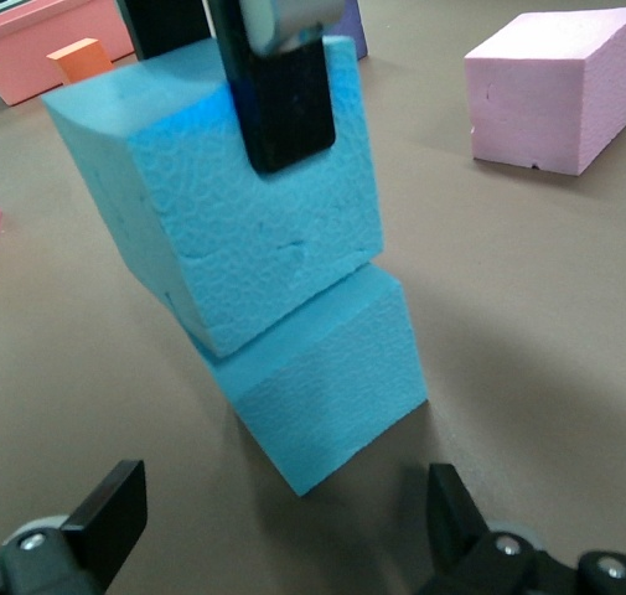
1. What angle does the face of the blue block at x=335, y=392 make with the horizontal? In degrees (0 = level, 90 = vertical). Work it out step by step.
Normal (right, down, forward): x=0.51, y=0.44, z=-0.74
Up: x=-0.28, y=-0.71, z=-0.65
Result: 89°.
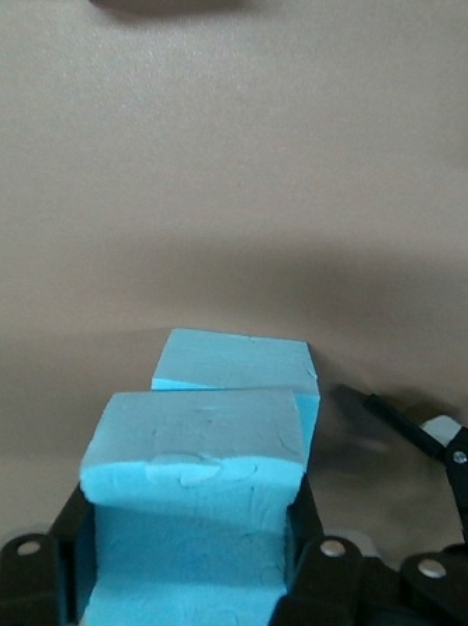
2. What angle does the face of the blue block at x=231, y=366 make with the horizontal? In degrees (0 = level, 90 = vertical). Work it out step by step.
Normal (right, down, forward): x=0.10, y=-0.97, z=-0.21
Up: x=-0.03, y=0.28, z=-0.96
Result: 86°.
